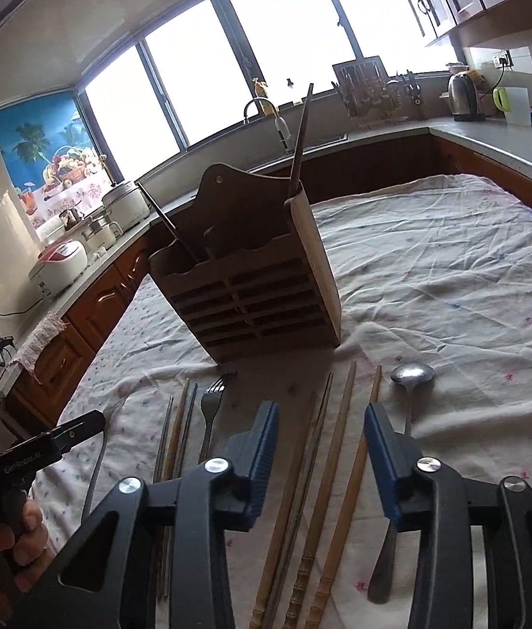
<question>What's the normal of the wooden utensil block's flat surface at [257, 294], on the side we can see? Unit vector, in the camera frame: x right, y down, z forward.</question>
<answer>x=-0.20, y=0.64, z=-0.74</answer>
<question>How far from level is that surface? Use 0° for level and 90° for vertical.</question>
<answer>90°.</answer>
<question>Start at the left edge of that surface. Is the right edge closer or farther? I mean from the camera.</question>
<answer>Closer.</answer>
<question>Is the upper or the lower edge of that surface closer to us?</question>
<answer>Upper.</answer>
